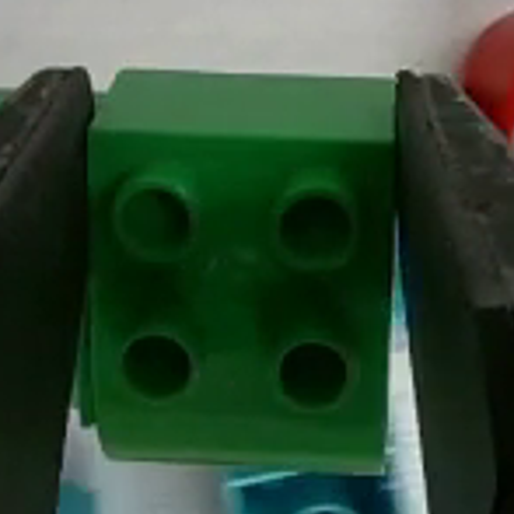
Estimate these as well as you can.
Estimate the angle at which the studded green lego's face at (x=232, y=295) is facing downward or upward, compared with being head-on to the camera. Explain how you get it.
Normal (right, down, forward): (-0.06, 0.42, -0.91)
Result: downward by 26°
